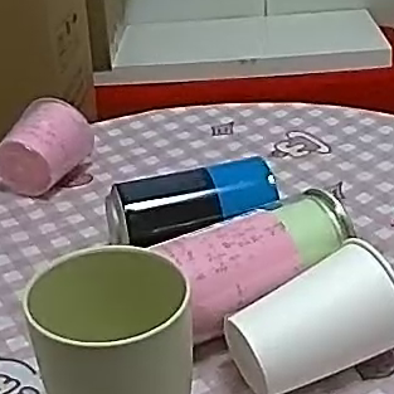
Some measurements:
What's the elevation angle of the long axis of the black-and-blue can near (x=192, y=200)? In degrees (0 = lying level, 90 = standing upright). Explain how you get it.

Ends: right (x=276, y=176); left (x=107, y=223)
Axis, left to right (right, down, forward): [0.94, -0.26, 0.22]
Up: [-0.06, -0.85, -0.52]
Result: 3 degrees.

